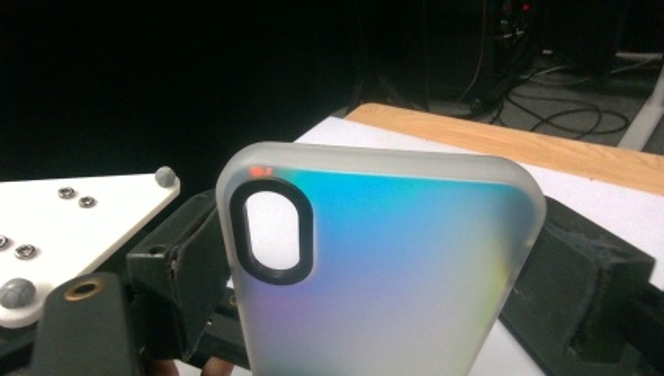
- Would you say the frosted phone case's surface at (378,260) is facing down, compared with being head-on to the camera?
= yes
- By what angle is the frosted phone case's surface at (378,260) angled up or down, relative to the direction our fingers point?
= down by 11 degrees
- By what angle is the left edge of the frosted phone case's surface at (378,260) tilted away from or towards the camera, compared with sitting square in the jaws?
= away by 3 degrees
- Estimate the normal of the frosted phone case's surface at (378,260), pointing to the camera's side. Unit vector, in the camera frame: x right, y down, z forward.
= (-0.05, 0.48, -0.87)
